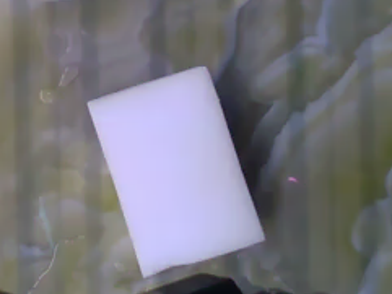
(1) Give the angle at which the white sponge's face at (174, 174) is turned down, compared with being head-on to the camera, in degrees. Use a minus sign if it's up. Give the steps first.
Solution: Normal (right, down, forward): (0.02, 0.06, -1.00)
Result: 6
